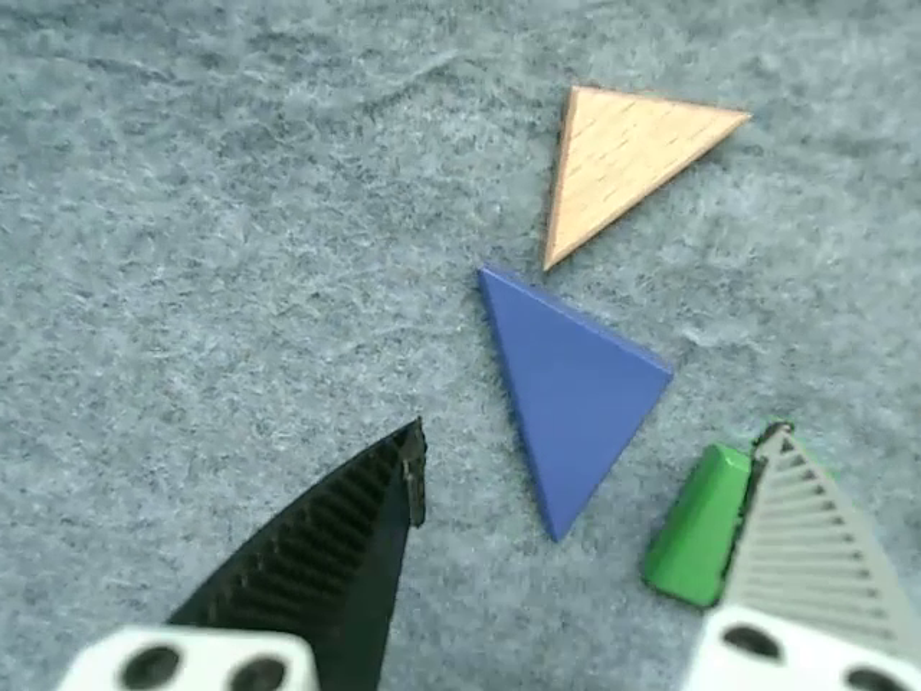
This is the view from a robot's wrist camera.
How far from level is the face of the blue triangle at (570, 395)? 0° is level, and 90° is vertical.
4°
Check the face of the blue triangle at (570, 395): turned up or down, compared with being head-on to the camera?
down
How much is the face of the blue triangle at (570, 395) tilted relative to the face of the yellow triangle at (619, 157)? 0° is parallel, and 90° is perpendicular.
4°
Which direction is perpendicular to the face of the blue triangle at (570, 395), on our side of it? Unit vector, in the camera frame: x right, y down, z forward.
(-0.11, 0.26, -0.96)
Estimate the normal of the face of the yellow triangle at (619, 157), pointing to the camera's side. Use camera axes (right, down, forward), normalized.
(-0.05, 0.21, -0.98)
